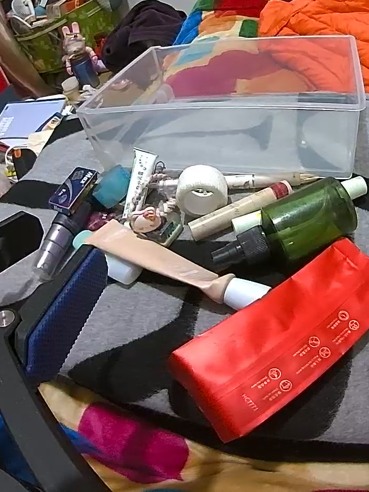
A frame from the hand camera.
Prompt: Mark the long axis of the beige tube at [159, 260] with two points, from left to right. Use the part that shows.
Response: [92, 226] and [229, 290]

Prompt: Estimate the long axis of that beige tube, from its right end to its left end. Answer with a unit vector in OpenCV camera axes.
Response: (-0.78, -0.30, 0.55)

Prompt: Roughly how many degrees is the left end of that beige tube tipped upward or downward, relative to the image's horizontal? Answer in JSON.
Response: {"direction": "up", "degrees": 25}

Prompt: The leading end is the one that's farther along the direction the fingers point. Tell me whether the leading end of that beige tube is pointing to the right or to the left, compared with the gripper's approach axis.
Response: left

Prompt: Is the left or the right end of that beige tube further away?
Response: left

